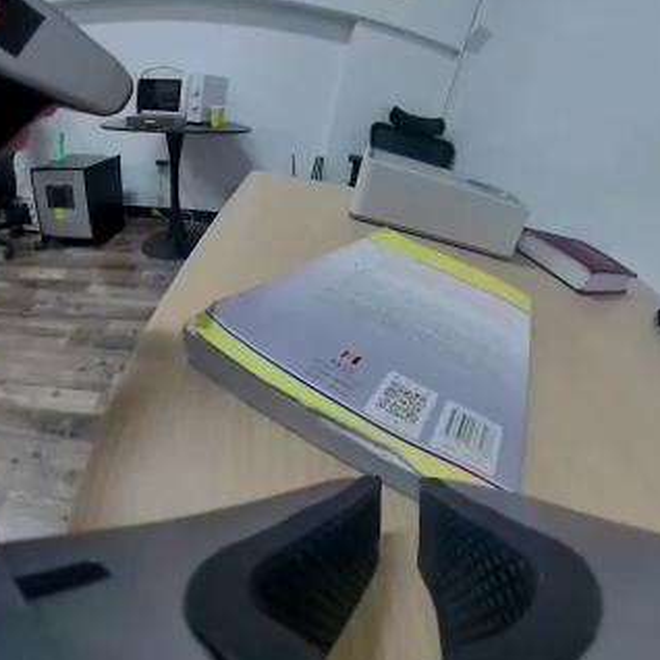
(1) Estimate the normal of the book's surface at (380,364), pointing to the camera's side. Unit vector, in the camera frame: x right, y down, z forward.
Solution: [0.13, -0.79, -0.60]
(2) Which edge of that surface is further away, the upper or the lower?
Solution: Upper
